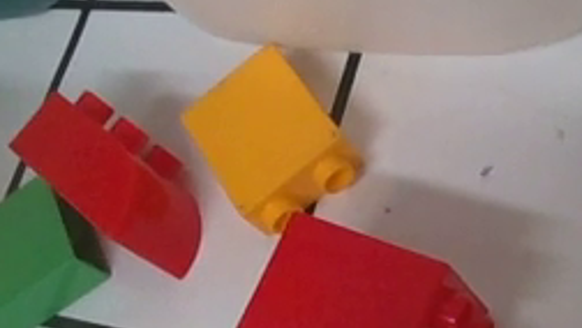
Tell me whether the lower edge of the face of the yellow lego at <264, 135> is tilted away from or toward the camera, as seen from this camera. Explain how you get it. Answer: Normal (right, down, forward): [-0.43, -0.40, -0.81]
Result: toward
